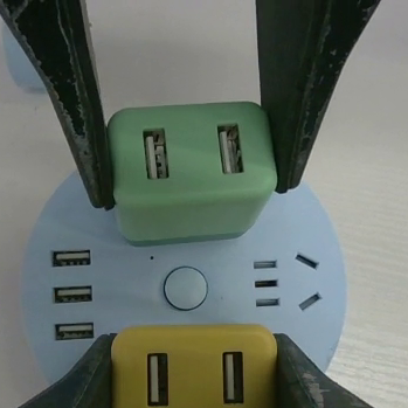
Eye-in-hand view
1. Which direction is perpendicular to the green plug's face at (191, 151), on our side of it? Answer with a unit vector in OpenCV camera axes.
x=0.08, y=-0.33, z=-0.94
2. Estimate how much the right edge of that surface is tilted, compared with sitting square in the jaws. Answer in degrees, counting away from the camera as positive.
5
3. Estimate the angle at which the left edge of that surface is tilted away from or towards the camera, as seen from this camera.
Towards the camera by 4 degrees.
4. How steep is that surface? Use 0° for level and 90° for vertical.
9 degrees.
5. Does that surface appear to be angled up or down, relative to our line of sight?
Up.
